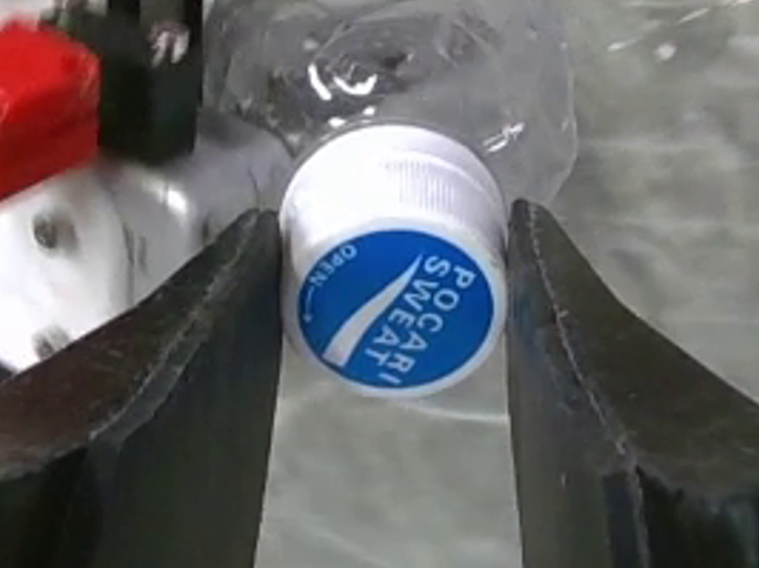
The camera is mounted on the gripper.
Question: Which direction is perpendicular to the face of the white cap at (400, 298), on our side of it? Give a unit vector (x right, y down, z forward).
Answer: (-0.04, 0.54, -0.84)

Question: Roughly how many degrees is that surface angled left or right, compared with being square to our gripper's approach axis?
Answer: 1 deg right

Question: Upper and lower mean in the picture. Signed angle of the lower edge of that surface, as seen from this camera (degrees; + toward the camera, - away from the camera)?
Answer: -34

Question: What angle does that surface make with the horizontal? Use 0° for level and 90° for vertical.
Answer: 29 deg

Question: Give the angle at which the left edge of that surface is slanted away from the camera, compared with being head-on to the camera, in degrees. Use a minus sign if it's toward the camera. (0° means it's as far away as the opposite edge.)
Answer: 1

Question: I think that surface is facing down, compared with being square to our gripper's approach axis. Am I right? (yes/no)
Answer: no

